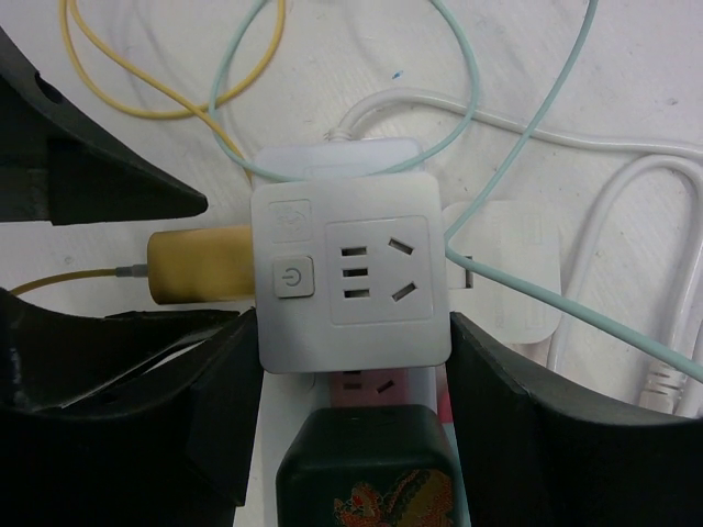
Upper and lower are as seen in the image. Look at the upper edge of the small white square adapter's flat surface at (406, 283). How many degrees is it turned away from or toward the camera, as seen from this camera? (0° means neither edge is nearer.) Away by 1°.
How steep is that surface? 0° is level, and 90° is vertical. 0°.
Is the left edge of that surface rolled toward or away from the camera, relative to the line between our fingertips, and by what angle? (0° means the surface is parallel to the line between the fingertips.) Away by 5°.
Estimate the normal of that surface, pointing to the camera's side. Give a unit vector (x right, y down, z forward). [-0.11, -0.06, -0.99]
